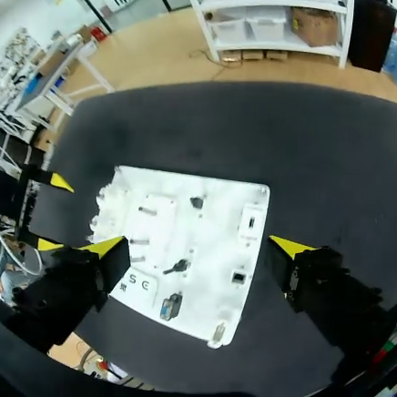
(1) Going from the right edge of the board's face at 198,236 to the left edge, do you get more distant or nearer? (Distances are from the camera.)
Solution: More distant
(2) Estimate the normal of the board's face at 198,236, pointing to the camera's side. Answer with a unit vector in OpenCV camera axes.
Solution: (-0.32, -0.24, -0.92)
